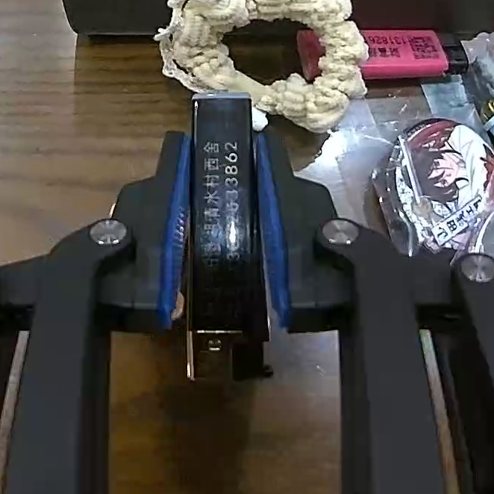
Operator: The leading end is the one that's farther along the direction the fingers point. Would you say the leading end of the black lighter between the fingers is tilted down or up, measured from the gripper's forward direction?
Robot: Up
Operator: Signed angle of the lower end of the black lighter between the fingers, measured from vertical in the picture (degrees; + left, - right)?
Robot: -1
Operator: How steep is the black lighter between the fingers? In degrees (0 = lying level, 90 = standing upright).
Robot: 7°
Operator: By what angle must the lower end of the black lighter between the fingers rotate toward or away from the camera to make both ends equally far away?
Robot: Turn it 6° away from the camera
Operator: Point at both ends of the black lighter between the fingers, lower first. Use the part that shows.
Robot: 228,380 and 221,94
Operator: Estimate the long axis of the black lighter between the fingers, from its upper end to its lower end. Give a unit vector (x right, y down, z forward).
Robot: x=0.04, y=1.00, z=-0.08
